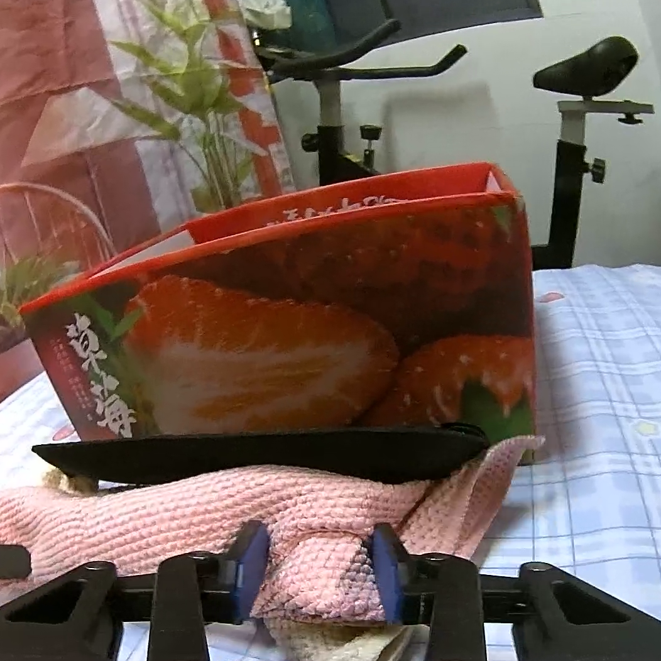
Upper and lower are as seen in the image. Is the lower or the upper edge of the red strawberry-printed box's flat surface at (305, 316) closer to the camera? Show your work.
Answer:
Normal (right, down, forward): (-0.29, 0.40, -0.87)
Result: the upper edge
